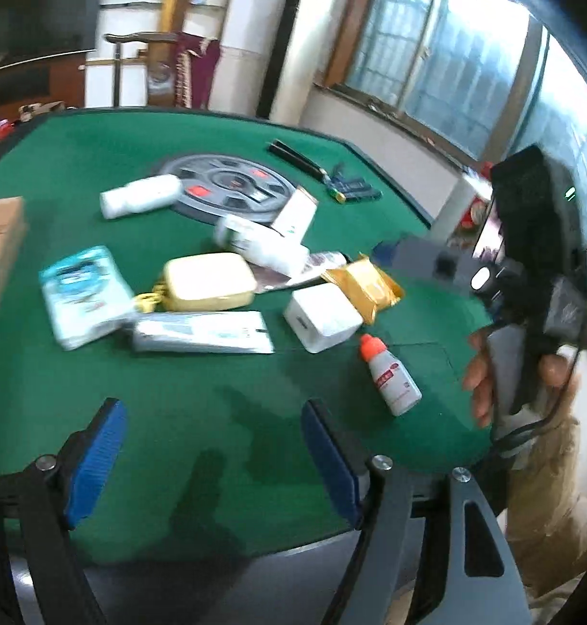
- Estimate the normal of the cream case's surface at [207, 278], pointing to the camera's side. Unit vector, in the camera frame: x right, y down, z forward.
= (0.36, -0.57, -0.74)
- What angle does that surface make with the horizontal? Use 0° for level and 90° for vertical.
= 3 deg
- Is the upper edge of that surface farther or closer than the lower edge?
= Farther
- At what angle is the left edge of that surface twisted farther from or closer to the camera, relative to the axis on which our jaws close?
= 8 deg closer to the camera
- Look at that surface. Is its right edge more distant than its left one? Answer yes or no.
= Yes
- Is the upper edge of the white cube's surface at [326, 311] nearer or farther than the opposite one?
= Farther
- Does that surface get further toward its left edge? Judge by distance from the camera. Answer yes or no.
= No
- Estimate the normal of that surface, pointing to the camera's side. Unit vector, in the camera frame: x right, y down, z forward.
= (0.38, -0.61, -0.69)
